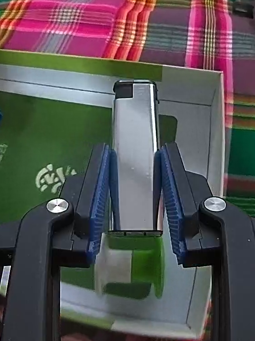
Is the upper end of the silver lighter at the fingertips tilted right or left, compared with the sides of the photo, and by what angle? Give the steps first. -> Ends: upper (135, 80); lower (135, 232)
Result: 0 deg
